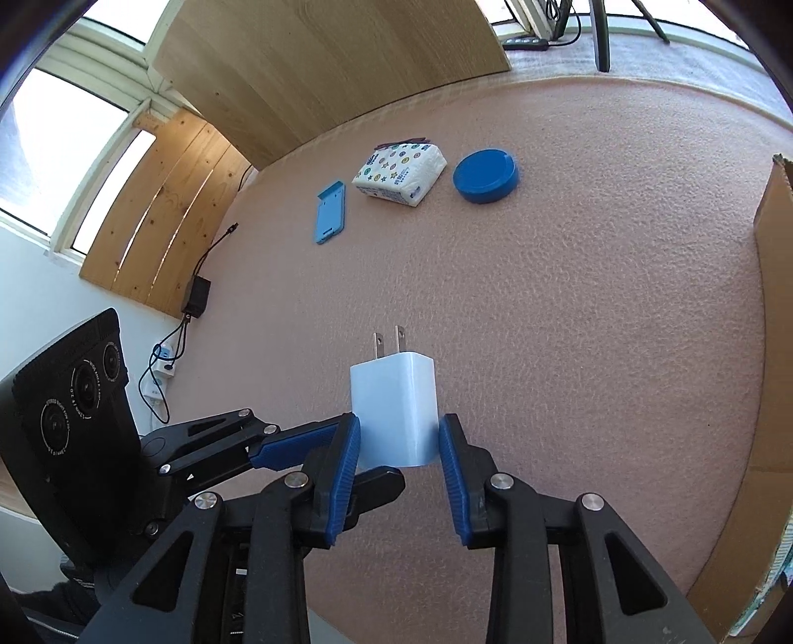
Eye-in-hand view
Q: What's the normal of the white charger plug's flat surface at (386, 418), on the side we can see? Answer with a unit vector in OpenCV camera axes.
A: x=-0.55, y=-0.23, z=-0.80
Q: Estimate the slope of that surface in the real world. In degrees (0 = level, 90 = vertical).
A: 7°
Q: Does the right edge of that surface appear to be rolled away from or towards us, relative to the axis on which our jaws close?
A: towards
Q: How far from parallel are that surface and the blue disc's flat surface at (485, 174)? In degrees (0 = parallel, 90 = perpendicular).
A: 5°
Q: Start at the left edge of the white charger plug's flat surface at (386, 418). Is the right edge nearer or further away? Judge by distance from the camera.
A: nearer
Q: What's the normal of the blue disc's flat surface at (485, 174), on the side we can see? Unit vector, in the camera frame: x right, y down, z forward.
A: x=-0.55, y=-0.32, z=-0.77
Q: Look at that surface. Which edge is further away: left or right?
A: left
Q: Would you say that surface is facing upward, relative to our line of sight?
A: yes
